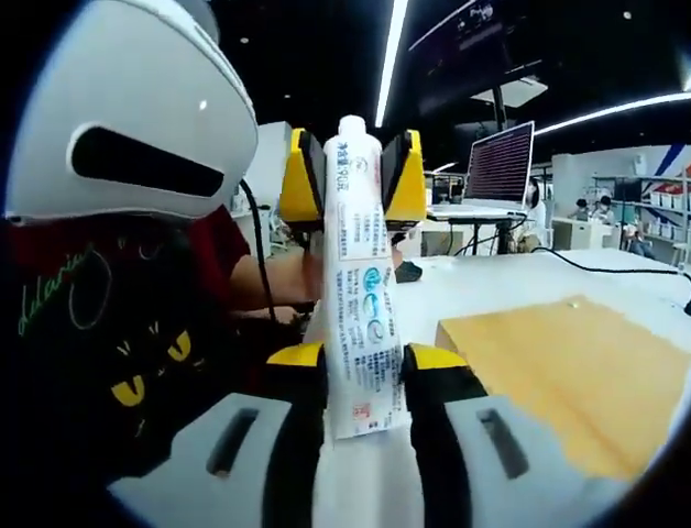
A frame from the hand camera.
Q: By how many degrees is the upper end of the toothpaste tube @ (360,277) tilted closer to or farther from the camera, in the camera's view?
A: 3° farther from the camera
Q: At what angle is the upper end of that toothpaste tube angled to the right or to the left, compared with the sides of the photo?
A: 3° to the left
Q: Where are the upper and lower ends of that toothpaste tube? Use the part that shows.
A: (351,116) and (369,437)
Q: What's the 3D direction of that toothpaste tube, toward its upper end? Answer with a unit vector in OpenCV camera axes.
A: (-0.05, -0.99, 0.09)
